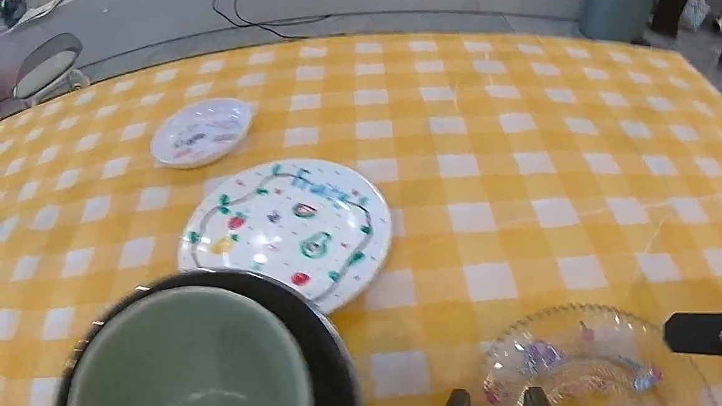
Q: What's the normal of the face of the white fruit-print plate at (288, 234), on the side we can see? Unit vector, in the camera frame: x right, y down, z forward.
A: [-0.06, -0.71, -0.70]
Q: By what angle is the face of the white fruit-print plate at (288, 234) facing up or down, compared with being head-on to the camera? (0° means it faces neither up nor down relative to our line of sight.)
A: 43 deg up.
